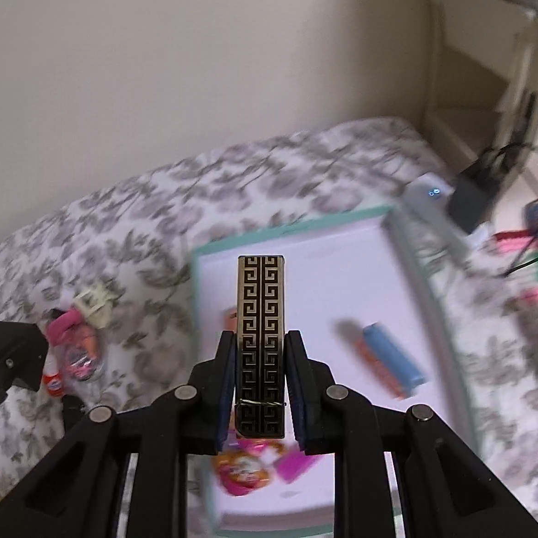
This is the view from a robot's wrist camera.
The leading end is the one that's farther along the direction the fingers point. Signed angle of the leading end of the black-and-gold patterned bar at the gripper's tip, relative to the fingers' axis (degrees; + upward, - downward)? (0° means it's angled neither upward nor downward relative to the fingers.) 56
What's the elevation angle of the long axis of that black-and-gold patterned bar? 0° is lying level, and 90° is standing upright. 13°
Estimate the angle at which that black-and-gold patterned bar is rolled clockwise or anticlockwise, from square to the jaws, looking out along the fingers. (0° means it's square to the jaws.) 2° clockwise
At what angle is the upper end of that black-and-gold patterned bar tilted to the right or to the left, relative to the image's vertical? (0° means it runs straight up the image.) 2° to the right
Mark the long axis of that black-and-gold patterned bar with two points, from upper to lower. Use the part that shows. x=262, y=254 and x=256, y=438
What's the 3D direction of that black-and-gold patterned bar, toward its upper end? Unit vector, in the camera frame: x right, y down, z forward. (0.02, -0.95, 0.32)
